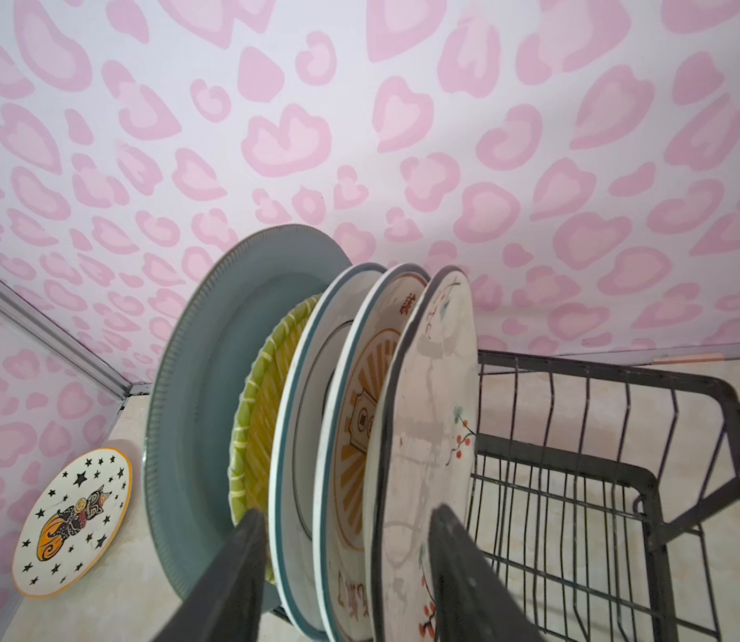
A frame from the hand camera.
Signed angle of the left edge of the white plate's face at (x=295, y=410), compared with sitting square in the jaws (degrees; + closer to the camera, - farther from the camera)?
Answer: 55
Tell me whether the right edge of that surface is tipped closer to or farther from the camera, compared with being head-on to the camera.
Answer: farther
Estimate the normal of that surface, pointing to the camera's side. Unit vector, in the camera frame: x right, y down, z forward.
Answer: (0.87, -0.03, -0.50)
